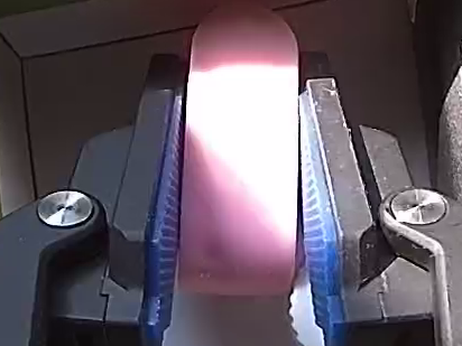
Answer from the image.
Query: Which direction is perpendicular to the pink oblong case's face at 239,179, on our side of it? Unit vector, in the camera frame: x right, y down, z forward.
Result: (0.06, 0.01, -1.00)
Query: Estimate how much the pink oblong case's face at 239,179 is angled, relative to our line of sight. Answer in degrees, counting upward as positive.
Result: -1
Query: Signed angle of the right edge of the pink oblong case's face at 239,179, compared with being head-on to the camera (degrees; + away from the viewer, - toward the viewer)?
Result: 4
